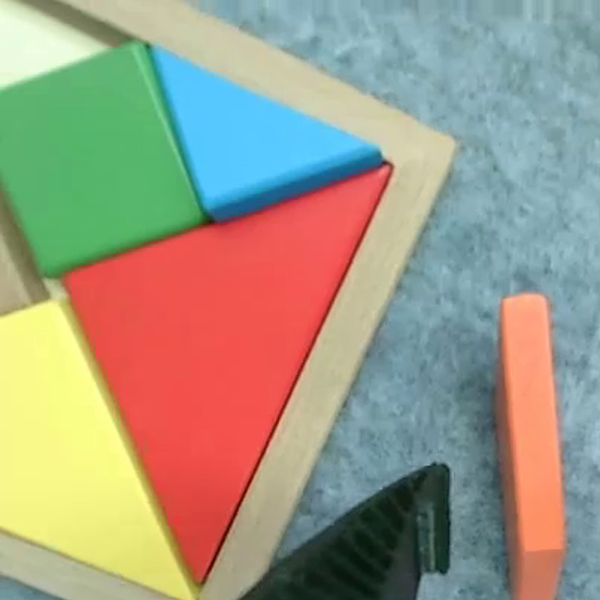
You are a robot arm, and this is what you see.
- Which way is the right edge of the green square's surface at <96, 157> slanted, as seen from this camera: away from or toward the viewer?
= Toward.
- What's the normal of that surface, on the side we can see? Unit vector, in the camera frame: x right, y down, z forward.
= (-0.20, 0.02, -0.98)
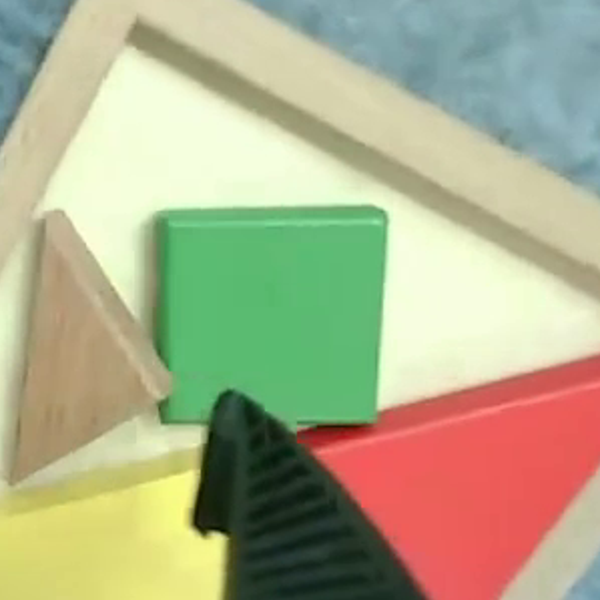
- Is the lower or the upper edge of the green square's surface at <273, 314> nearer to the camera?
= Upper.
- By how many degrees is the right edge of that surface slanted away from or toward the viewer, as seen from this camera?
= 12 degrees away.
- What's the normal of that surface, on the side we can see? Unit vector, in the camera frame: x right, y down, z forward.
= (0.23, 0.26, -0.94)
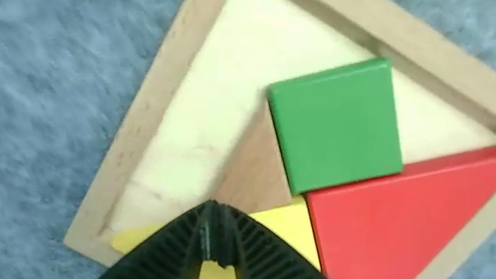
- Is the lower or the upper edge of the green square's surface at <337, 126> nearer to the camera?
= Upper.
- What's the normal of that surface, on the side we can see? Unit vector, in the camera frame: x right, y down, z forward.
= (0.00, 0.29, -0.96)
